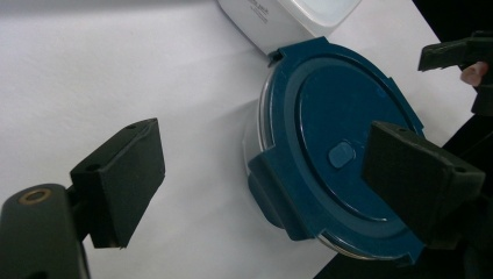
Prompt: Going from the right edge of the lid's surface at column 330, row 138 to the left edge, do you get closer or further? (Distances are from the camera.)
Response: closer

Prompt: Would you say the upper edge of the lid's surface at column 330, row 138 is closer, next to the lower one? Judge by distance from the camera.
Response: no

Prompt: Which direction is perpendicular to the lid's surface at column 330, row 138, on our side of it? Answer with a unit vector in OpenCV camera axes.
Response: (0.43, -0.35, -0.83)

